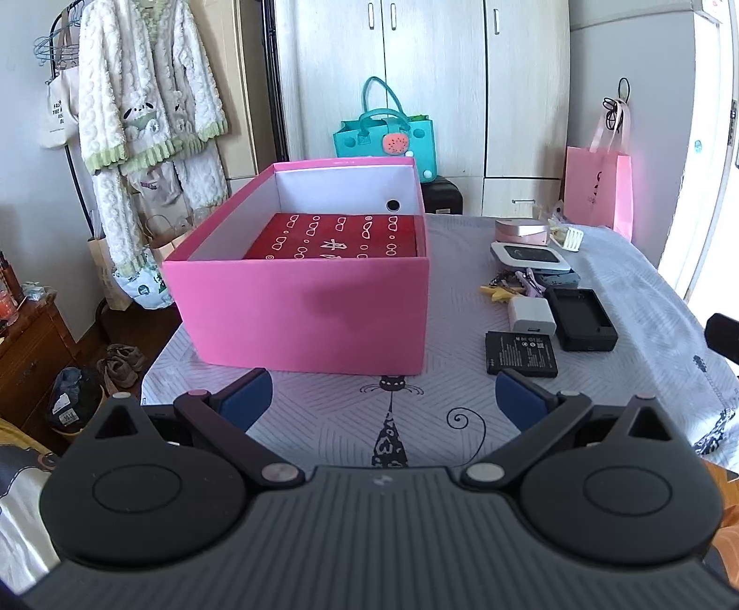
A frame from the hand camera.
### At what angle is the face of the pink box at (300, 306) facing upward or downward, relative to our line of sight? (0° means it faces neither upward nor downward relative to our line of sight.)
Downward by 39 degrees.

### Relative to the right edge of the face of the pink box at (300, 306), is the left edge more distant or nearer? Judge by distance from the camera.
More distant.

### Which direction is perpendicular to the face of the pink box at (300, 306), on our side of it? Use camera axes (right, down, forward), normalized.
x=-0.10, y=0.60, z=-0.79

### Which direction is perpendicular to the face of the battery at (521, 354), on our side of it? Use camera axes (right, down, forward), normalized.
x=-0.05, y=-0.80, z=-0.60

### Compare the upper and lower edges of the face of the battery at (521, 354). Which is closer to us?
The lower edge.

